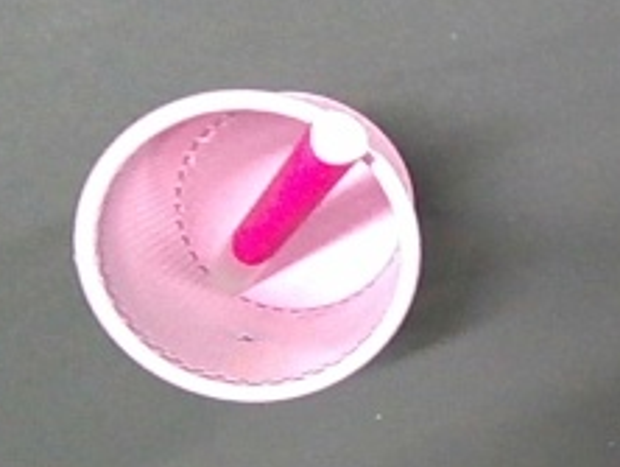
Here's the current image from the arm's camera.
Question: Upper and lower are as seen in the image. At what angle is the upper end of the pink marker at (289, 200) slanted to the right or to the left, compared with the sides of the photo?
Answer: Right by 38 degrees.

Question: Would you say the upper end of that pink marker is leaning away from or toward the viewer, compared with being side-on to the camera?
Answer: Toward.

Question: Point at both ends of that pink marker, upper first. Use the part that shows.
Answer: (353, 117) and (222, 286)

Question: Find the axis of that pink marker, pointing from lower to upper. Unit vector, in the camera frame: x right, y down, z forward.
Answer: (0.40, -0.52, -0.75)

